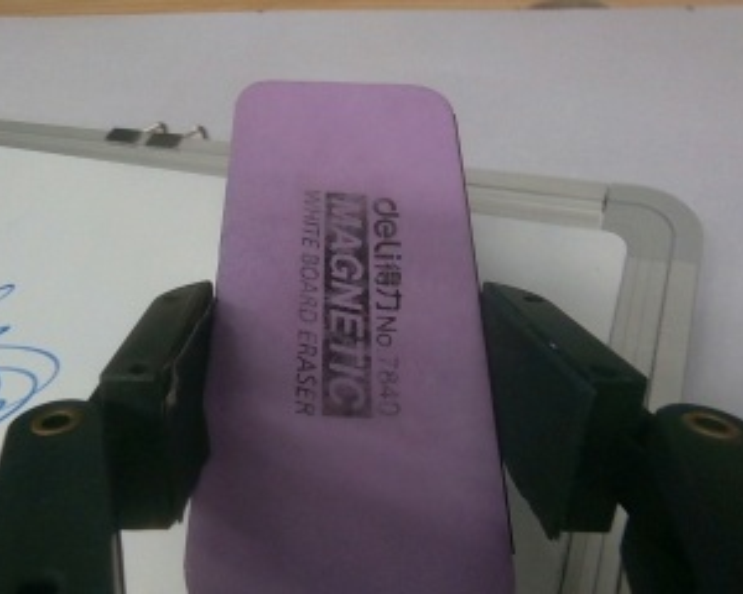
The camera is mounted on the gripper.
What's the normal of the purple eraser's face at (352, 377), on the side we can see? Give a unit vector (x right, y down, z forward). [0.09, -0.41, -0.91]
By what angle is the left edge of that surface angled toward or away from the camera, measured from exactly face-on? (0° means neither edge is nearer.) 4° toward.
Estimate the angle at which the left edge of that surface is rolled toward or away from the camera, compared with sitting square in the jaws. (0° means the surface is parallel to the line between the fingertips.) 3° away.
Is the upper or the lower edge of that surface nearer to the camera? Lower.
